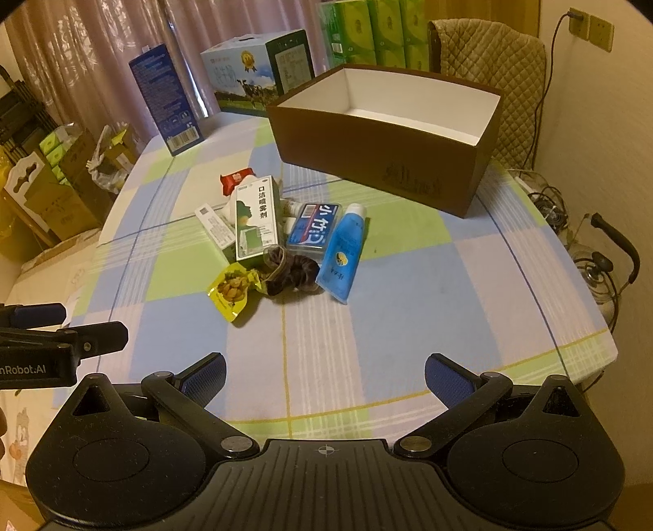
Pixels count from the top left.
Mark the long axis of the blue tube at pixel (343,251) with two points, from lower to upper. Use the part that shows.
(328,299) and (357,203)
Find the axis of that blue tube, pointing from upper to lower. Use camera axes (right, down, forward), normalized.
x=-0.27, y=0.82, z=-0.51
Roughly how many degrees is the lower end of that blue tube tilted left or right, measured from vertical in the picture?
Left by 17°.
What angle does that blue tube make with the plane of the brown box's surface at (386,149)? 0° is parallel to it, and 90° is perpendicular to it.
71°.
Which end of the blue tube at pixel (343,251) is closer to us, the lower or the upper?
Lower.
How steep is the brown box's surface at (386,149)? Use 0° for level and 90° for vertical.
89°.
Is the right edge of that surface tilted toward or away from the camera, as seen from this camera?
Toward.
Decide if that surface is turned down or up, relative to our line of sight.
Down.
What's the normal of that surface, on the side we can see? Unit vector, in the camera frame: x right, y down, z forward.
x=-0.56, y=0.72, z=-0.41
